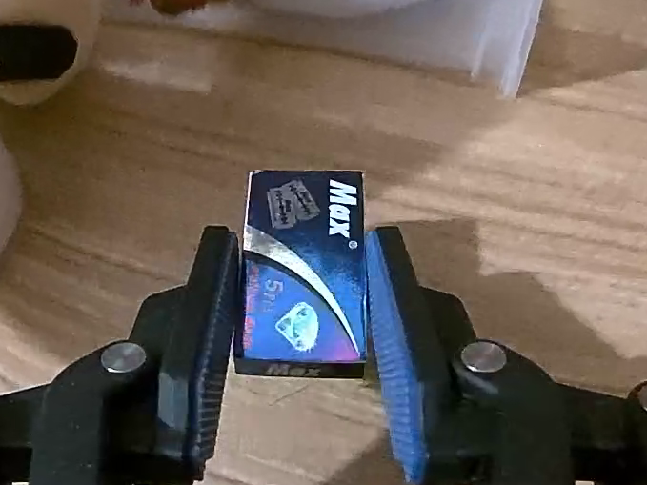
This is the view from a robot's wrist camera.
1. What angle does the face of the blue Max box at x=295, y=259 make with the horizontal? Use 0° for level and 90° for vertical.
6°.
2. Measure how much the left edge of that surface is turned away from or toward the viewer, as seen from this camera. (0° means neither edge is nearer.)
0°.
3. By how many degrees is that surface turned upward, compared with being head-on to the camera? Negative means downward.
25
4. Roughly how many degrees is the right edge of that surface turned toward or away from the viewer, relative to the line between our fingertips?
0°.
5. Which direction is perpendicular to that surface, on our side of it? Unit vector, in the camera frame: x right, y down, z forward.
(0.04, -0.46, -0.89)
